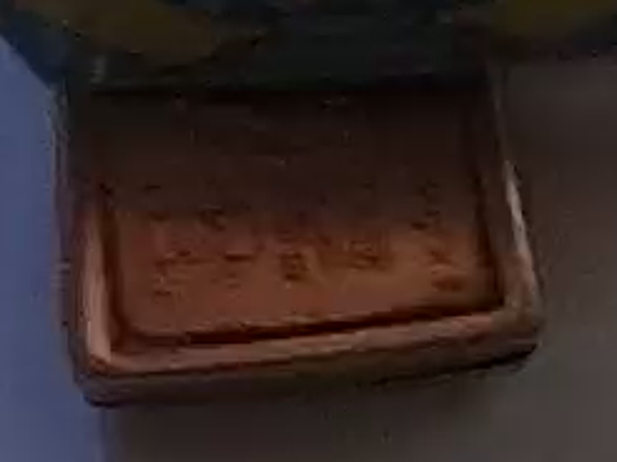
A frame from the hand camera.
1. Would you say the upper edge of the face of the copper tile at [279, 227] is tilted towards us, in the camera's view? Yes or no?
No
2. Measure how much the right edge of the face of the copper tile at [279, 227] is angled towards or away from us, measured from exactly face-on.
0 degrees
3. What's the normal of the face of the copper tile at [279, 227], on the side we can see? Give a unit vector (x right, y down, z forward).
x=0.02, y=-0.19, z=-0.98
